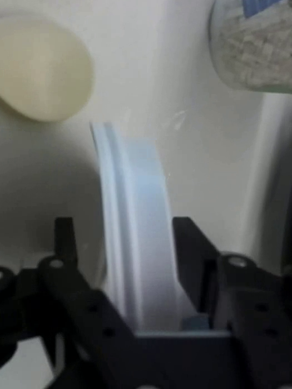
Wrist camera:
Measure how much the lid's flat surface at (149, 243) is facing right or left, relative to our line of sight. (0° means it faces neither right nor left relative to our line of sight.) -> 19 degrees right
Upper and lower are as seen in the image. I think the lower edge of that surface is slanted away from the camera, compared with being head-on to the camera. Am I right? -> No
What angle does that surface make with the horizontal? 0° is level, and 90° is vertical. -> 42 degrees
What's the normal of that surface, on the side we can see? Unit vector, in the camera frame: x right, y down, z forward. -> x=0.31, y=-0.35, z=-0.89
